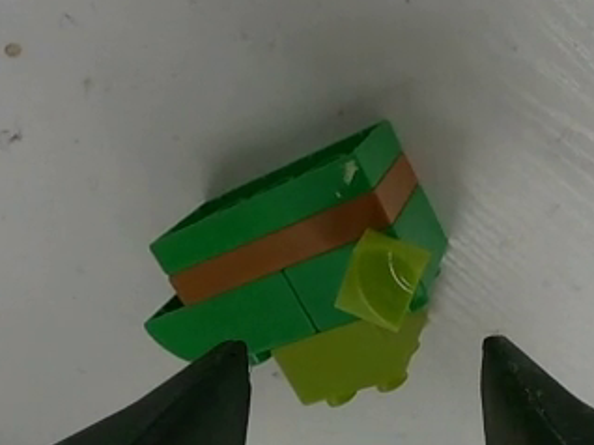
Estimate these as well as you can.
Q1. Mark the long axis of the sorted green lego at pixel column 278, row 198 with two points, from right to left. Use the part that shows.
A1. column 400, row 145 and column 153, row 253

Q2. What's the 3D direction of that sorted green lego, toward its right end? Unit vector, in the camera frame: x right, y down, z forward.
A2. x=0.84, y=-0.36, z=-0.40

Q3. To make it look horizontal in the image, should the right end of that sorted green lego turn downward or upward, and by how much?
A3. Turn it down by 24 degrees.

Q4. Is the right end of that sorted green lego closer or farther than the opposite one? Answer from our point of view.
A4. Closer.

